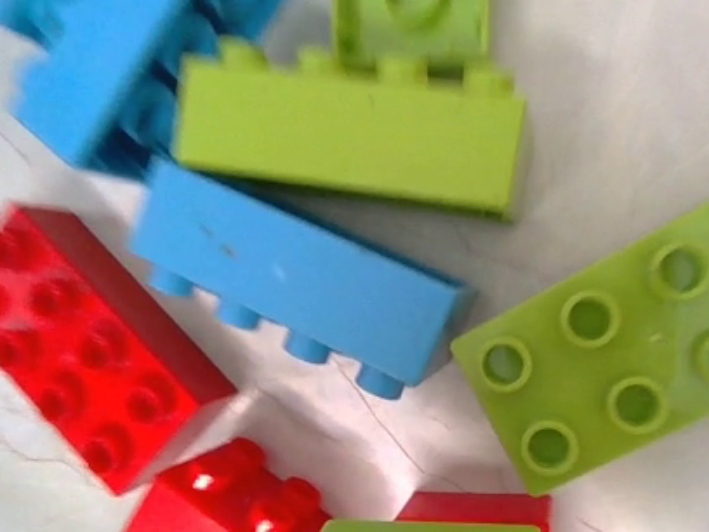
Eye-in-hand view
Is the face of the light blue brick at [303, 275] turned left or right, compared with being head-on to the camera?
Left
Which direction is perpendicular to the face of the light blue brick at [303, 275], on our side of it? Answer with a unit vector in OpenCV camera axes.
(-0.30, -0.01, -0.95)
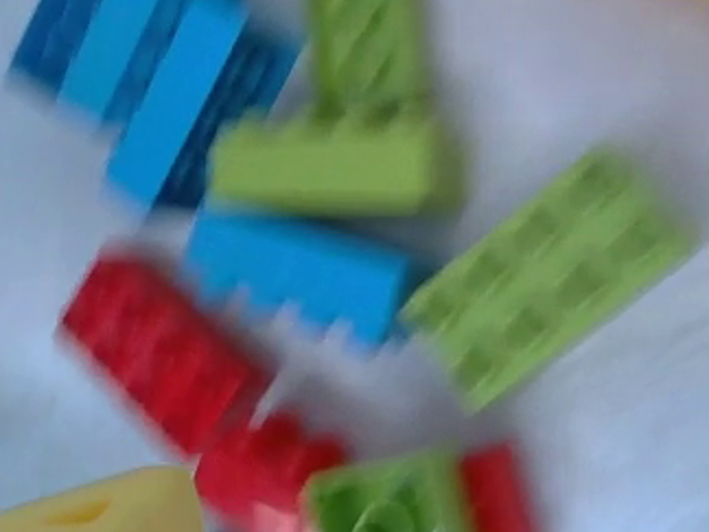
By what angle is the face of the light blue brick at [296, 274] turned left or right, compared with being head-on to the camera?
32° left
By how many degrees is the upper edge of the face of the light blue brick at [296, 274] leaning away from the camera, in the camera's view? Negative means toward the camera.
-7
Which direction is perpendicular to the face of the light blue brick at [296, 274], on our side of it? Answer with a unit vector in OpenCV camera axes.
(-0.47, 0.09, -0.88)
